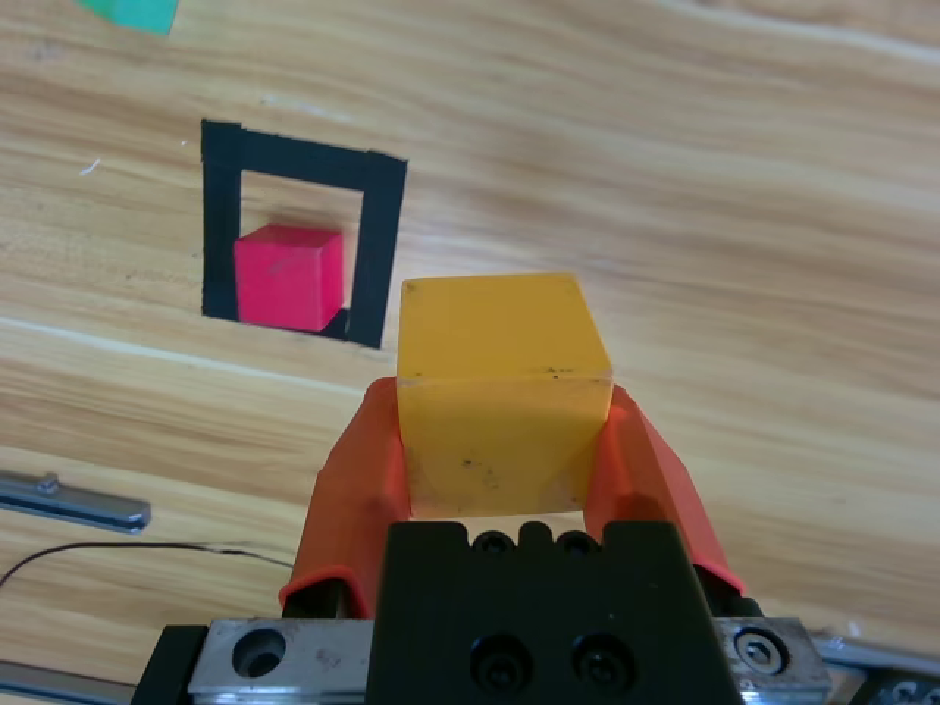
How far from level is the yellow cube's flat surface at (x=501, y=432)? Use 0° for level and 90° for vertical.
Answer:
16°
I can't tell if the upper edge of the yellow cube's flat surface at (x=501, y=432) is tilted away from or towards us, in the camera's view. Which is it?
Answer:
towards us
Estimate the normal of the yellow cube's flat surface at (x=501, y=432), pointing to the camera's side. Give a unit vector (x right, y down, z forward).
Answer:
(0.04, 0.61, -0.79)
